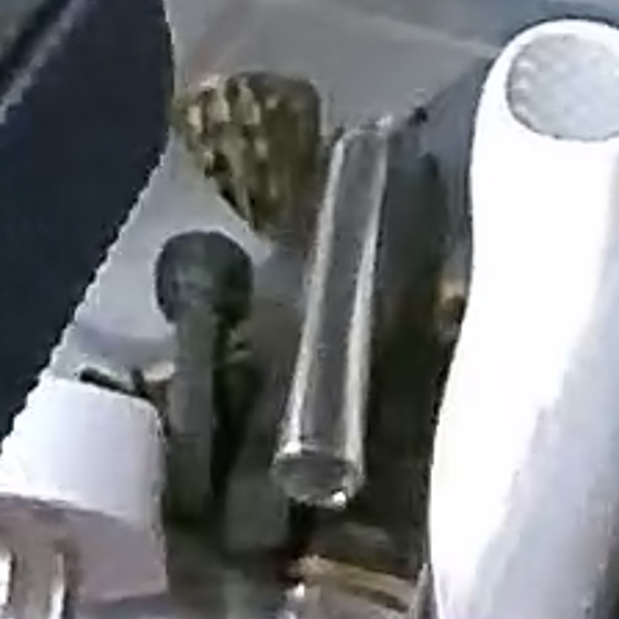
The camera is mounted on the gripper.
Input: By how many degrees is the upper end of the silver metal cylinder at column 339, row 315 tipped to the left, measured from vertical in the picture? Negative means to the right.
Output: -8
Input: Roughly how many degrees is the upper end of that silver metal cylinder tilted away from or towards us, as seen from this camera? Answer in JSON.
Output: {"direction": "away", "degrees": 50}
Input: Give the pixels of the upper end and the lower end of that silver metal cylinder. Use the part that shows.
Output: column 367, row 118 and column 315, row 511
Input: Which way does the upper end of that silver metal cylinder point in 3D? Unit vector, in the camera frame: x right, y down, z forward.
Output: x=0.12, y=-0.65, z=0.75
